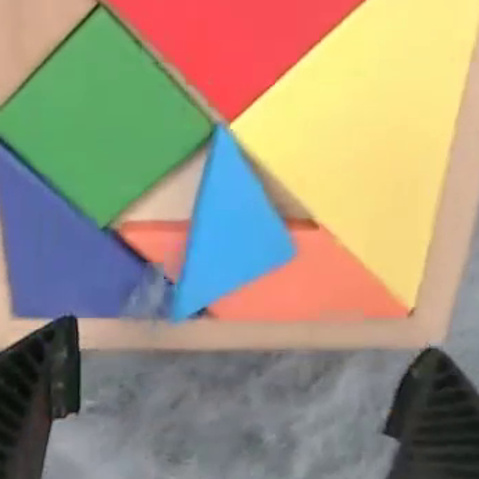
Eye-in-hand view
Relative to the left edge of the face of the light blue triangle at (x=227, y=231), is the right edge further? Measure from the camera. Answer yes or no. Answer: yes
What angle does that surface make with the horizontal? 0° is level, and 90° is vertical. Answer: 1 degree
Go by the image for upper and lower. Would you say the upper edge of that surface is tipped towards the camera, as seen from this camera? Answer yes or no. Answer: yes
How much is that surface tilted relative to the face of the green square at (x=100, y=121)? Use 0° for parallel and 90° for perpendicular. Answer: 2 degrees
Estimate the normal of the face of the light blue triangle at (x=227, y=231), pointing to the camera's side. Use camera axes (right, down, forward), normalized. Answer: x=0.15, y=0.46, z=-0.87
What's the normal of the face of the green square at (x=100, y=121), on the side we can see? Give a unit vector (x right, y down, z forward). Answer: x=0.12, y=0.46, z=-0.88
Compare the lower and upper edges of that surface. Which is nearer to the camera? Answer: the upper edge
